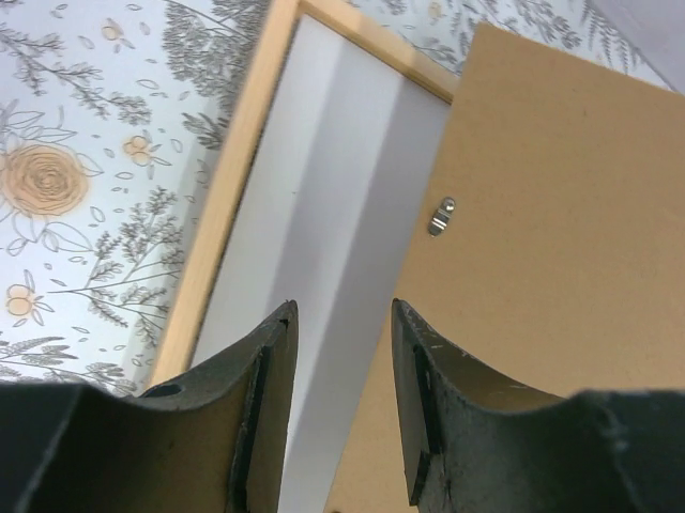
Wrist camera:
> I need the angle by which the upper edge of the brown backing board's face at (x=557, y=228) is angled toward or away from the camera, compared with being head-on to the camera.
4° away from the camera.
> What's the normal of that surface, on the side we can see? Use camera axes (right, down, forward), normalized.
(0.04, 0.00, -1.00)
